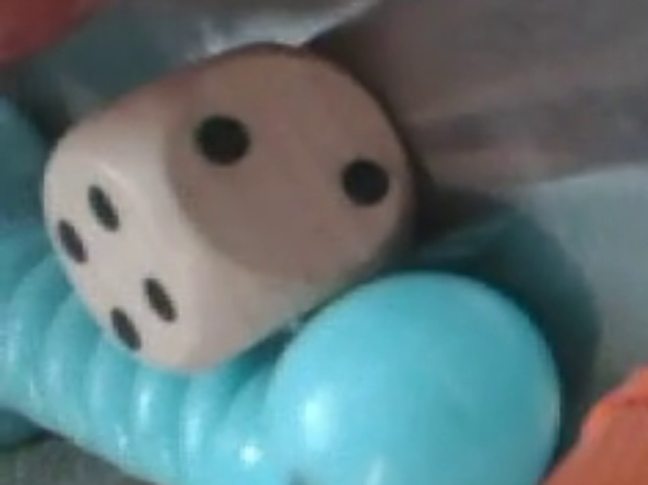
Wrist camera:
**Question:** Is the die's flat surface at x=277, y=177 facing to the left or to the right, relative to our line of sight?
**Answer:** to the right

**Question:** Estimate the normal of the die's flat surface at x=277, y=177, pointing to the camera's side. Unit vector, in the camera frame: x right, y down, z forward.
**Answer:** (0.38, -0.14, -0.92)

